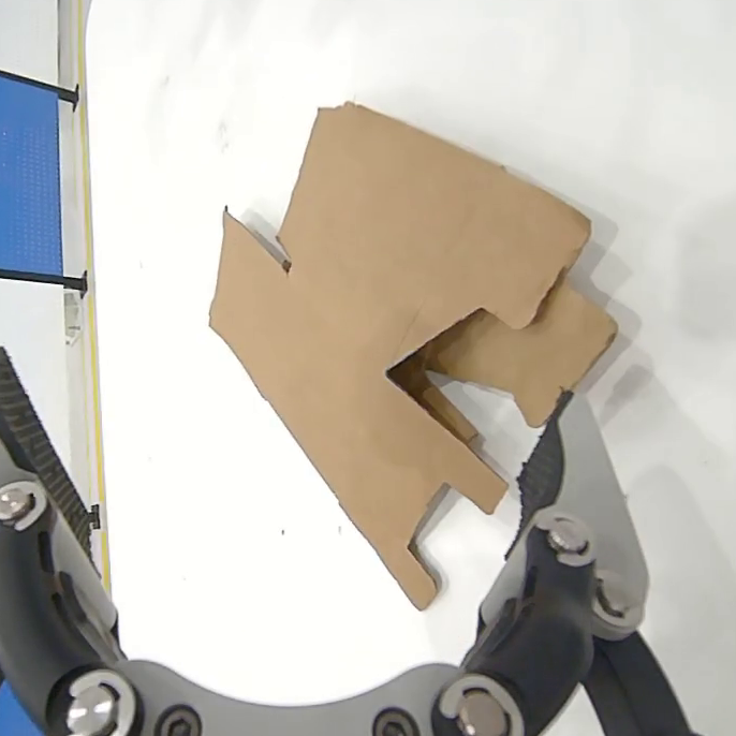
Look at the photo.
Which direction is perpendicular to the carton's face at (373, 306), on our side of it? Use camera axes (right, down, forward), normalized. x=-0.73, y=0.04, z=-0.68
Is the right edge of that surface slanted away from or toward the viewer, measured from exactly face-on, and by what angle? 47° toward
